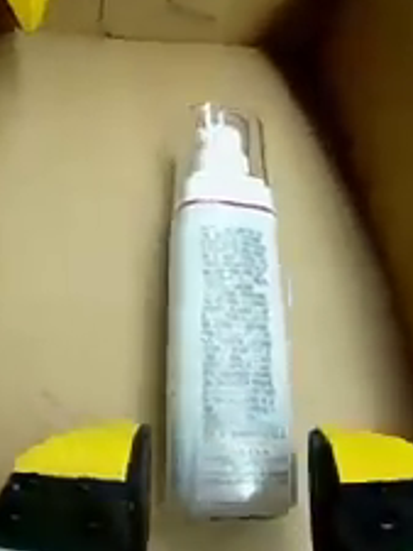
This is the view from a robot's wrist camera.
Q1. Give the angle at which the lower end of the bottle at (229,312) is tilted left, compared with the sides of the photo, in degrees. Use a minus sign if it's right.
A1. -2

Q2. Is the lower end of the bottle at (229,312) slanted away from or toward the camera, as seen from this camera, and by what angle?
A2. Toward by 27 degrees.

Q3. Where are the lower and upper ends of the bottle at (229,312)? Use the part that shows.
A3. (234,517) and (222,105)

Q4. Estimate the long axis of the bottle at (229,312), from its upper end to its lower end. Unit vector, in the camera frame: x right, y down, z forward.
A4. [0.01, 0.89, -0.45]

